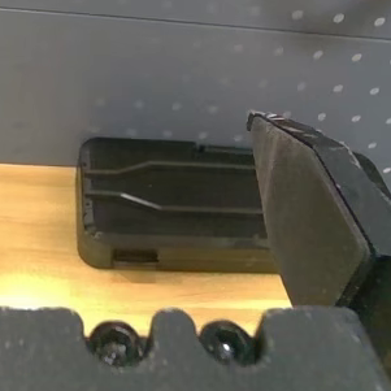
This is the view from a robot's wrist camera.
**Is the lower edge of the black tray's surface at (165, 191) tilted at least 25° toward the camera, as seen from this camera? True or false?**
True.

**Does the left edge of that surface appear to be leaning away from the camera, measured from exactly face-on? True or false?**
False.

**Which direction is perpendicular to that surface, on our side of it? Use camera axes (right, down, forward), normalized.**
(0.28, -0.57, -0.77)

